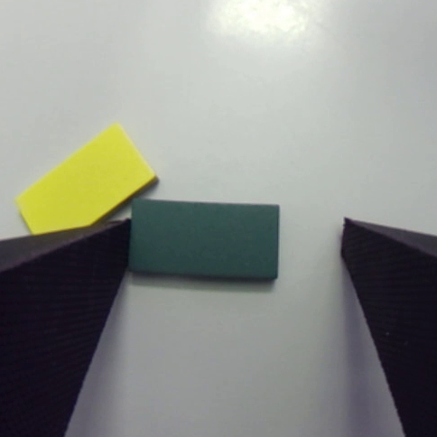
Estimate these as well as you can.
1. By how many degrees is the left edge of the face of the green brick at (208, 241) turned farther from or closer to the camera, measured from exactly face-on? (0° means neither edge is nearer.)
3° farther
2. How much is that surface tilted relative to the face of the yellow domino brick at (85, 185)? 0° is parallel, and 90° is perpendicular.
1°
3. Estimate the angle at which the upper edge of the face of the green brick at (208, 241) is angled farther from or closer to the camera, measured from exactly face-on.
1° farther
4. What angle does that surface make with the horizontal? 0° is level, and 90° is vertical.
1°
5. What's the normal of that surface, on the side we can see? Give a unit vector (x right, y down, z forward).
(-0.02, -0.08, -1.00)
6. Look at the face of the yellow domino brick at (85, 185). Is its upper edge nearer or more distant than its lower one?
More distant
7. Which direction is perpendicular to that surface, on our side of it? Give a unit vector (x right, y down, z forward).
(-0.01, -0.09, -1.00)
